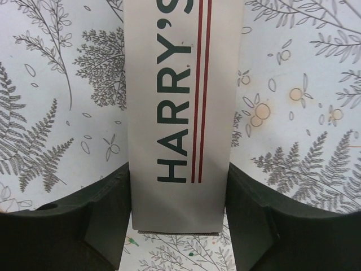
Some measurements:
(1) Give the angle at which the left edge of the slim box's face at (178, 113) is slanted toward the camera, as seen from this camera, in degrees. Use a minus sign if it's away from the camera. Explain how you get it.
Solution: Normal (right, down, forward): (-0.02, 0.28, -0.96)
Result: -2
